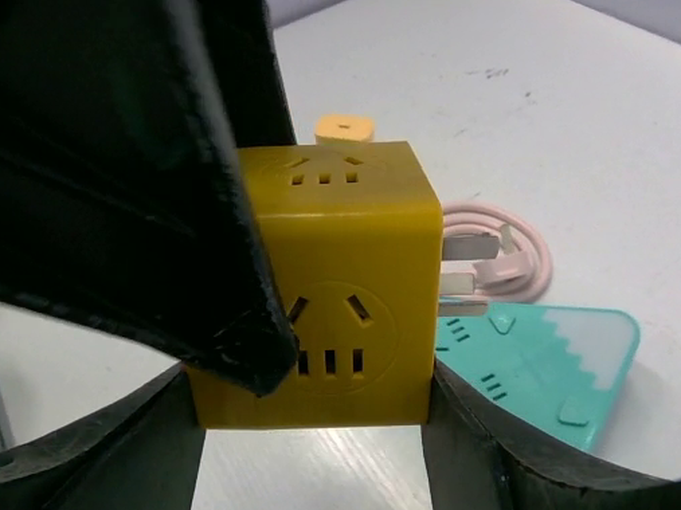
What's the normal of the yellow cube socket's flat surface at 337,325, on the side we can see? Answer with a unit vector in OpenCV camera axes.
(0.04, 0.38, -0.92)
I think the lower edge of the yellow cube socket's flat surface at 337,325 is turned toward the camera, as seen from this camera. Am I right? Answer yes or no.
No
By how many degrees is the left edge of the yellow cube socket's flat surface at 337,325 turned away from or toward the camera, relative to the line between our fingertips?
Toward the camera by 2°
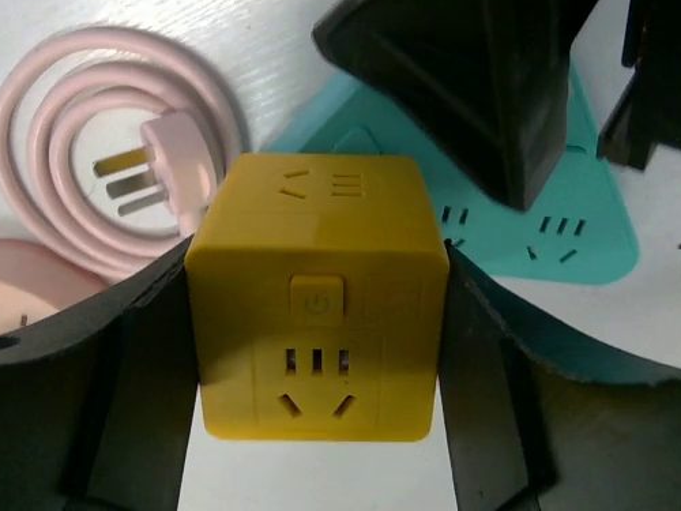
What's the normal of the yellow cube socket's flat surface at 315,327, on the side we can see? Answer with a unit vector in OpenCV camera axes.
(-0.02, 0.46, -0.89)
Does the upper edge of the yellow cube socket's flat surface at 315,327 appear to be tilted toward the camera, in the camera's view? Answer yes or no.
Yes
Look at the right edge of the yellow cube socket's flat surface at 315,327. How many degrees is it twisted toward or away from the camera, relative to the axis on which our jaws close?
0°
